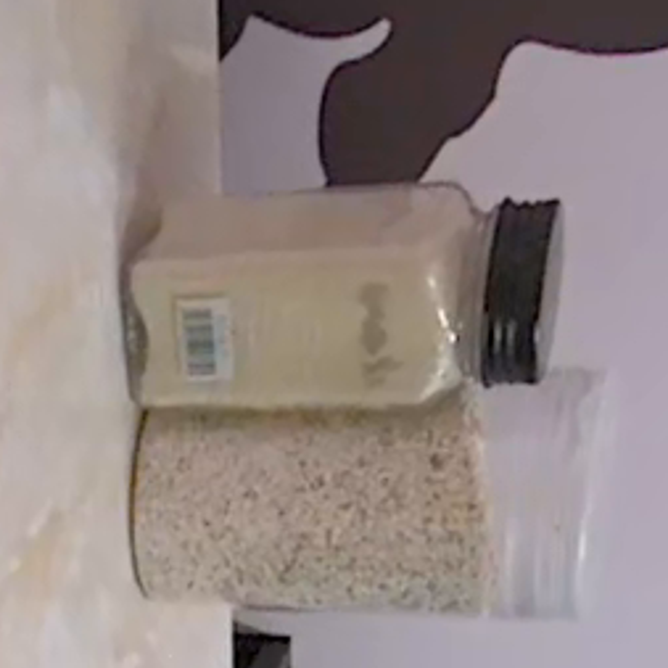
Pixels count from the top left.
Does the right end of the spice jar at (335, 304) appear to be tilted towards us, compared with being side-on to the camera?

Yes

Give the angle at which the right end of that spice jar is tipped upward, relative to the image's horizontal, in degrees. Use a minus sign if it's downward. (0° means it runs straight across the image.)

2

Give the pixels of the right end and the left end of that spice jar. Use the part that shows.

(555, 295) and (130, 312)

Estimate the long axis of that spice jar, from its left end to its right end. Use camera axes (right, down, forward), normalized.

[0.97, 0.03, -0.23]

